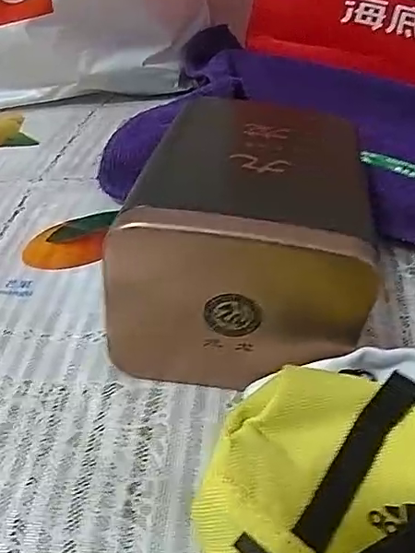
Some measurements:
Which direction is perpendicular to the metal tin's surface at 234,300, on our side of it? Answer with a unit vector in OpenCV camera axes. [-0.12, 0.55, -0.83]
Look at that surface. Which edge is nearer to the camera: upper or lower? upper
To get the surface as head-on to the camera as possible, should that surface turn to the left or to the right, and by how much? turn it 6° right
